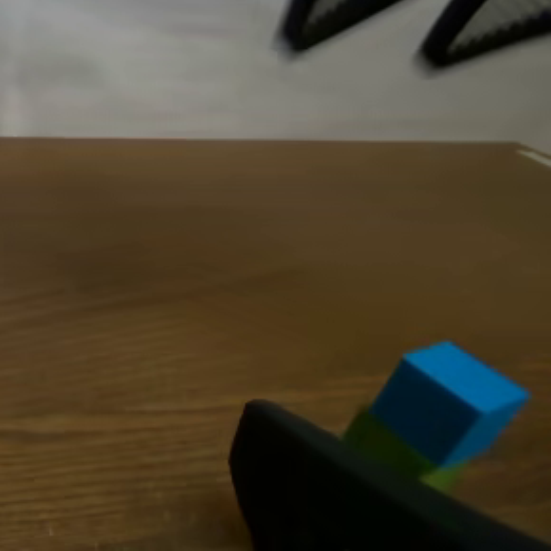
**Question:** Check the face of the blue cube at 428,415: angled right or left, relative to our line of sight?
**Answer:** Left

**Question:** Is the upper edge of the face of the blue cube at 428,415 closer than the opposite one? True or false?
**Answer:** True

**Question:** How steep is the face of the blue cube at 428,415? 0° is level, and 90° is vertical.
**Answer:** 90 deg

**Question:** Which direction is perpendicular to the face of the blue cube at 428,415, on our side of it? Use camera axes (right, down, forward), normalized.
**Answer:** (-0.64, 0.14, -0.76)

